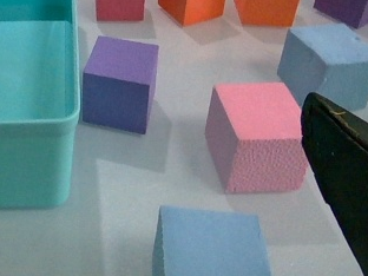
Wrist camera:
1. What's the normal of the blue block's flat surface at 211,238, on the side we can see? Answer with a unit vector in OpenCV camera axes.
x=0.14, y=-0.70, z=-0.70
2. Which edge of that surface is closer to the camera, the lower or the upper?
the lower edge
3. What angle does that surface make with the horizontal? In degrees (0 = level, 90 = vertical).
1 degree
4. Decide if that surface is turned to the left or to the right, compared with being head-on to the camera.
to the right
